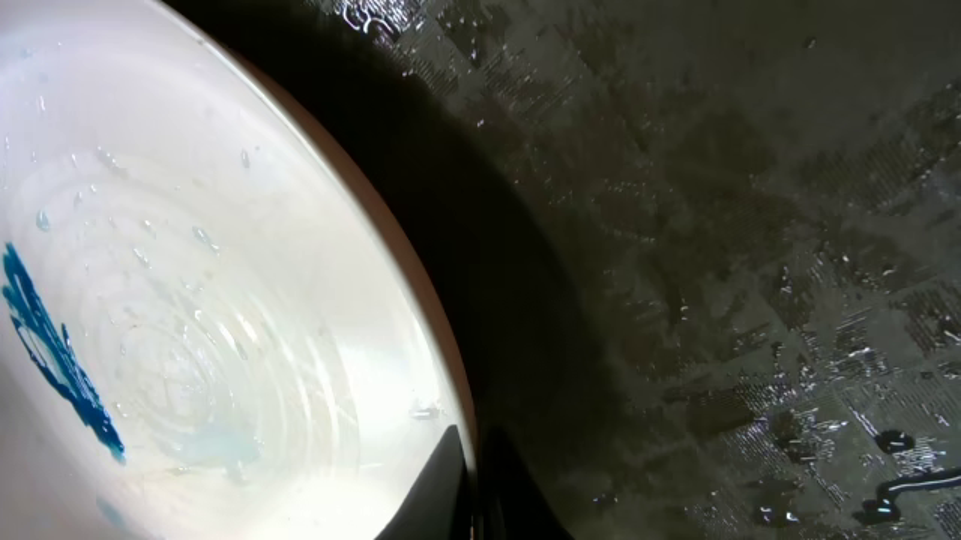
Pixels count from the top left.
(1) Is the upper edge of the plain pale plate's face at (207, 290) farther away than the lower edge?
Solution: no
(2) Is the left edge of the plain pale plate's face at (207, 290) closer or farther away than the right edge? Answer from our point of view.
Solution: farther away
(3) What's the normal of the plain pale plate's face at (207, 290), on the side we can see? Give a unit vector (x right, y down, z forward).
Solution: x=-0.31, y=0.39, z=-0.87
